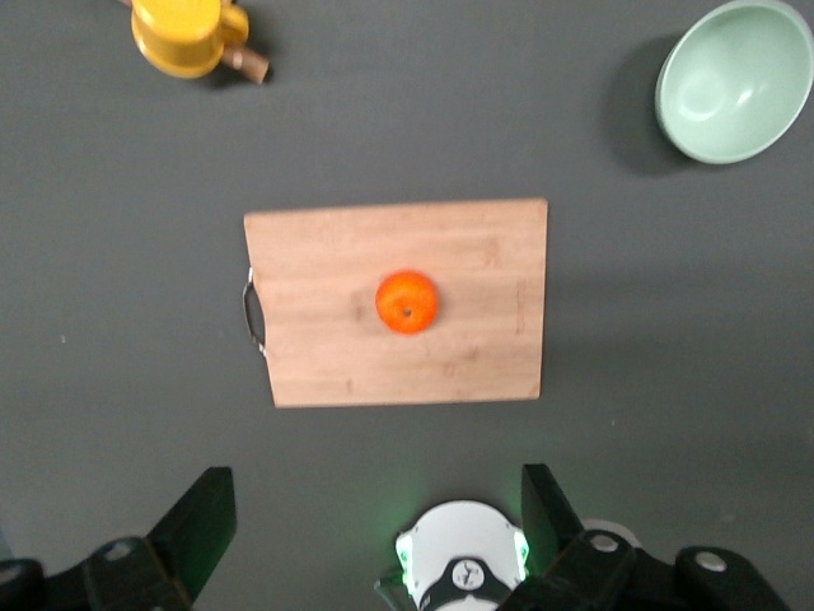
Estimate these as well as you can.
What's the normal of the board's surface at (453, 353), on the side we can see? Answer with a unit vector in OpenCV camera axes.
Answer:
[-0.03, 0.32, -0.95]
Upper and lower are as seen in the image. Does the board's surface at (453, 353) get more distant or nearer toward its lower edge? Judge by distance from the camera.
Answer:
More distant
